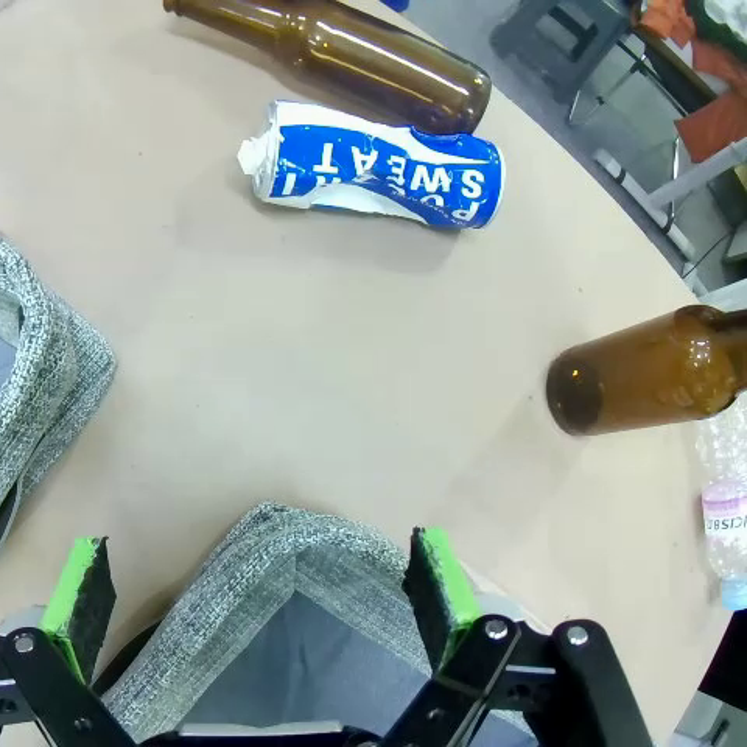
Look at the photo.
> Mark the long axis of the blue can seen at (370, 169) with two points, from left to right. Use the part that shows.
(238, 147) and (501, 199)
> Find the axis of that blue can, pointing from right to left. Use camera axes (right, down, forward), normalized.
[-0.91, -0.06, -0.42]
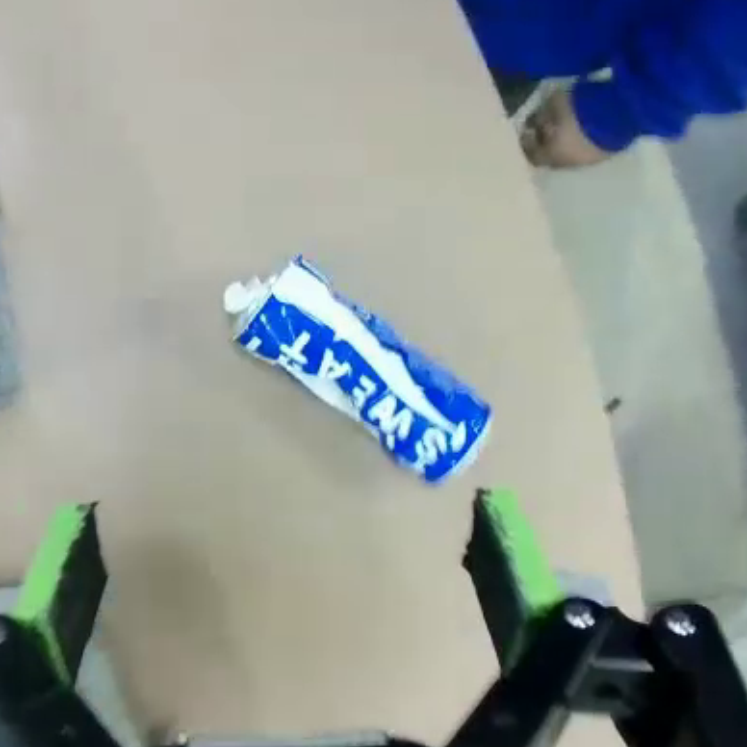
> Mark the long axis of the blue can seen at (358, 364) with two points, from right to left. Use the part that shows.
(478, 457) and (238, 272)
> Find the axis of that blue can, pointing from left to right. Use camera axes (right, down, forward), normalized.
[0.76, 0.59, 0.28]
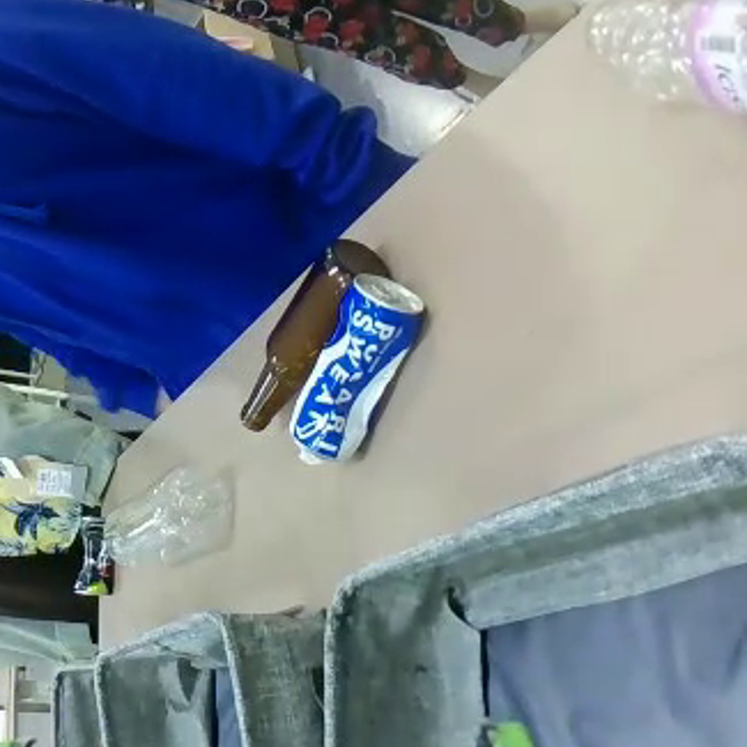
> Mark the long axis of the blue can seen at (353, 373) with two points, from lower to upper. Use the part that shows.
(310, 463) and (397, 282)
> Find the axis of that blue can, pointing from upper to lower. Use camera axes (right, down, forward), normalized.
[-0.42, 0.84, 0.34]
